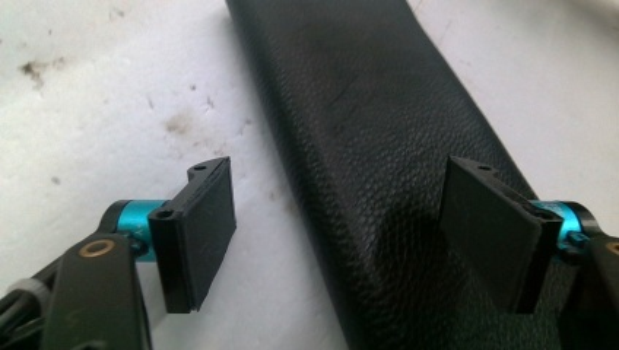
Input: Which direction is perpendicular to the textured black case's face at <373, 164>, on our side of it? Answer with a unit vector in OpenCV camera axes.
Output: (0.30, -0.41, -0.86)
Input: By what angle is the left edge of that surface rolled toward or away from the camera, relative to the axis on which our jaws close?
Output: 18 deg toward
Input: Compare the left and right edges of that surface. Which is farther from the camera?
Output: right
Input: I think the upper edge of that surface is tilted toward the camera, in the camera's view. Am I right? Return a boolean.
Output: false
